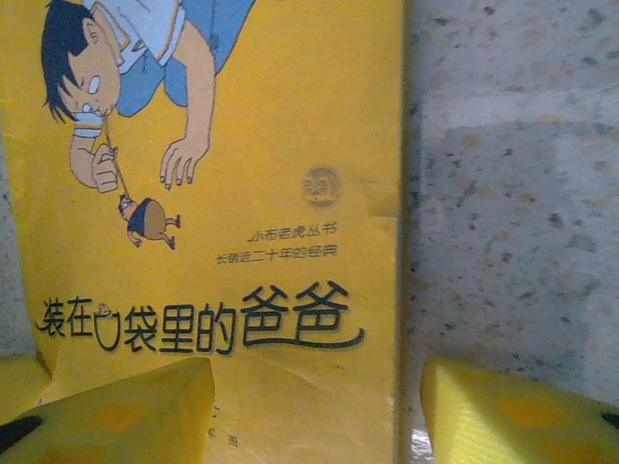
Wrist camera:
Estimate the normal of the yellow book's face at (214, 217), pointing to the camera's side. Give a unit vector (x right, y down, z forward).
x=-0.38, y=0.08, z=-0.92
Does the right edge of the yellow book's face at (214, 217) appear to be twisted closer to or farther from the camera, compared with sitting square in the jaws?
closer
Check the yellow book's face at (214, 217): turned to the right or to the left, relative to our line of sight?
left
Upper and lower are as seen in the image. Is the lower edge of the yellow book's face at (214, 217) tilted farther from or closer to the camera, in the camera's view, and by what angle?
3° farther
